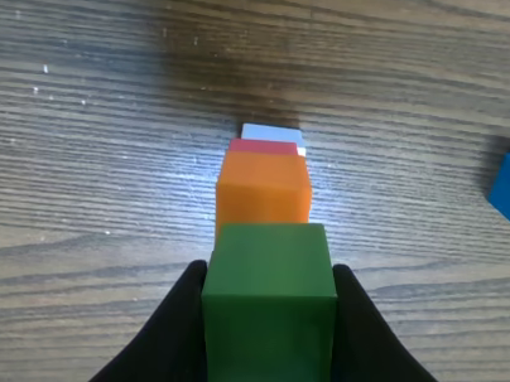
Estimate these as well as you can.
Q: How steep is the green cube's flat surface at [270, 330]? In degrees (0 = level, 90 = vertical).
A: 4 degrees
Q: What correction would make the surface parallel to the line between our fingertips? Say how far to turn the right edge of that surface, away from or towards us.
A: Turn it towards us by 1 degree
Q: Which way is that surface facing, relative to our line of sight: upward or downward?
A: Down
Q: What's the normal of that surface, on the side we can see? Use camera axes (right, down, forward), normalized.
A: (-0.02, 0.35, -0.94)
